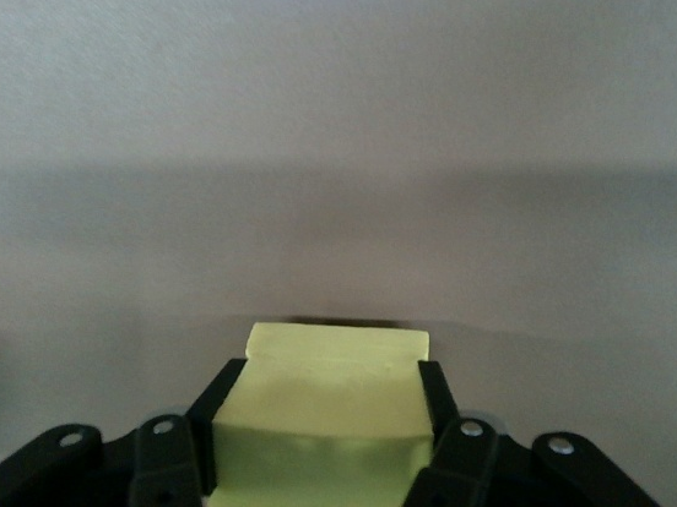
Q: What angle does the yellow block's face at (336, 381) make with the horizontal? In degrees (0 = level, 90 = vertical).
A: 86°.
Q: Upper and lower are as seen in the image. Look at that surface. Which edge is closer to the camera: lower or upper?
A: Lower.
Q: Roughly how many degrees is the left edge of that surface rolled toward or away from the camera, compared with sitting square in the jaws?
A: Toward by 4°.
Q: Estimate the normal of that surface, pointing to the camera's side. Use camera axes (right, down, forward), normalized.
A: [0.03, -0.93, -0.36]
